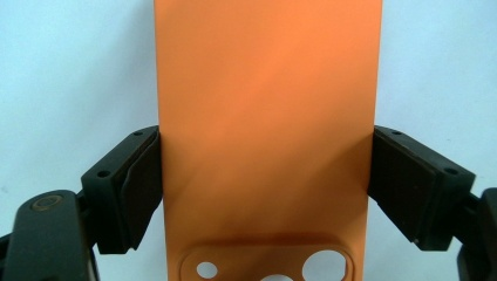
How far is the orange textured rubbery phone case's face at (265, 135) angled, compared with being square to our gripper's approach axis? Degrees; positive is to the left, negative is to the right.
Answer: -2
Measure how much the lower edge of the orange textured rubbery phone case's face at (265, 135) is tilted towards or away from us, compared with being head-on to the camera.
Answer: 7° away from us
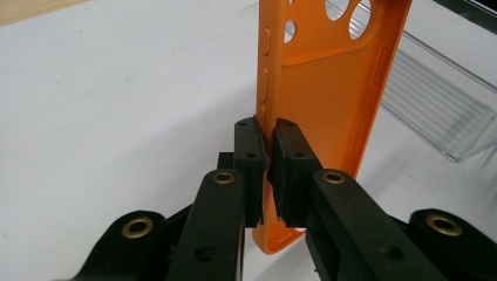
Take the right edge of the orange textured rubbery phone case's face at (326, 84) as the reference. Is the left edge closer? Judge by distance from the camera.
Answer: Yes
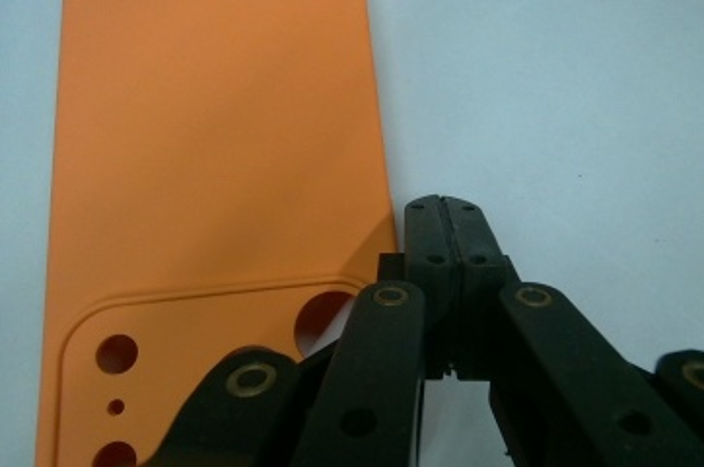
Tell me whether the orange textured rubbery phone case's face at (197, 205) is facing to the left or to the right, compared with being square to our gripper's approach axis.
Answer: To the right
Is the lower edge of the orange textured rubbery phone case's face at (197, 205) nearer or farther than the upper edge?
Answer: Nearer
